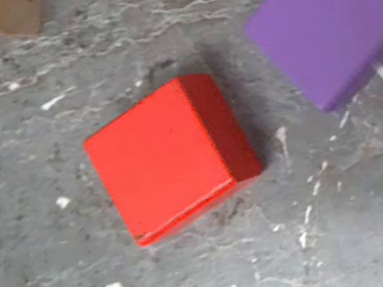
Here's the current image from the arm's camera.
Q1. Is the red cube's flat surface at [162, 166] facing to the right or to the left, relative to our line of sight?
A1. Left.

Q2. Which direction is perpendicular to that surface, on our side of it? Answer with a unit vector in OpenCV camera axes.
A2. [-0.54, 0.13, -0.83]

